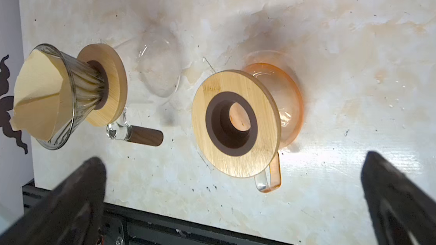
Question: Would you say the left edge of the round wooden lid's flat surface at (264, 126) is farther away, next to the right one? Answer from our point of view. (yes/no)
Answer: Yes

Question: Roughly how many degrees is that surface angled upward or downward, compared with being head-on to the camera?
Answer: 19° down

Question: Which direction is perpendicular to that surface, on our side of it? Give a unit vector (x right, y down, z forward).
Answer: (-0.53, 0.28, -0.80)

